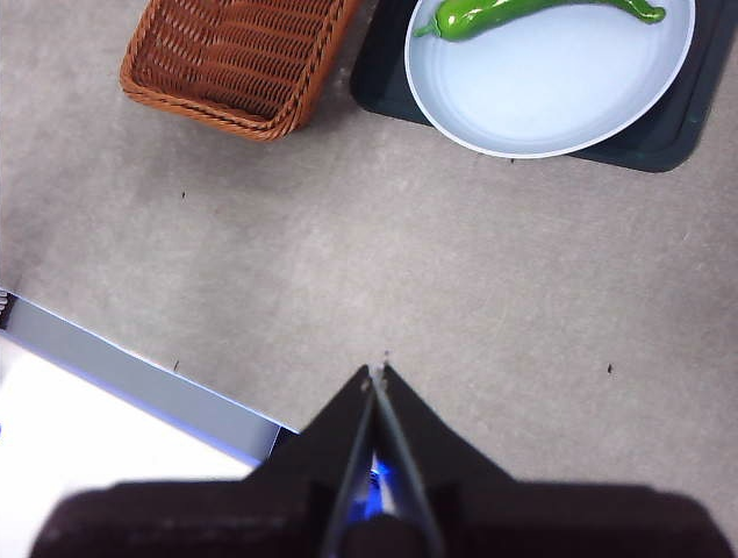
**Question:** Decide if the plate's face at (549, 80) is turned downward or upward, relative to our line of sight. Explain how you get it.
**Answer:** Normal (right, down, forward): x=-0.35, y=-0.19, z=-0.92
Result: Up.

